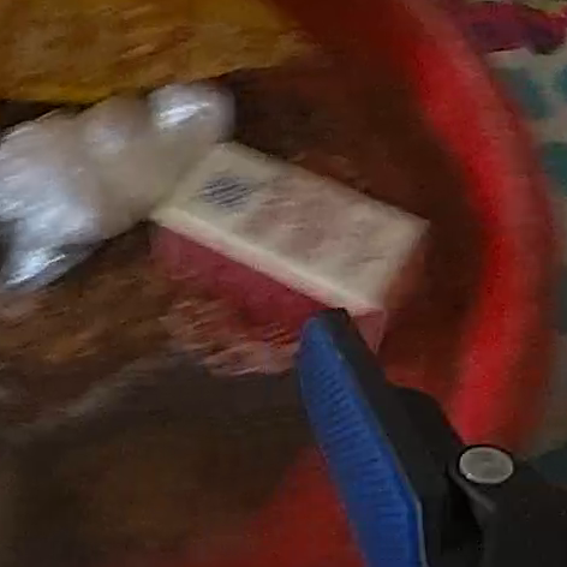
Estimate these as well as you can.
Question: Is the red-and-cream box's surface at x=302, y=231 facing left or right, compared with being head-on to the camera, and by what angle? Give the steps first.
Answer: Normal (right, down, forward): [-0.04, -0.54, -0.84]
Result: 2 deg left

